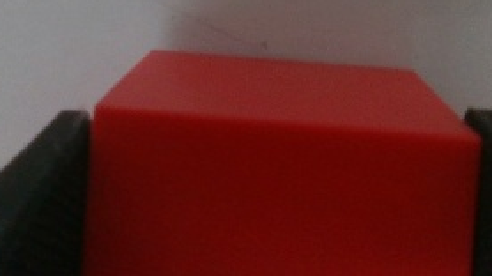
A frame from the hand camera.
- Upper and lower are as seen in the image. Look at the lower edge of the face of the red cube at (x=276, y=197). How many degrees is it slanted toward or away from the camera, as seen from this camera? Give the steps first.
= Normal (right, down, forward): x=-0.02, y=0.26, z=-0.97
Result: 19 degrees away
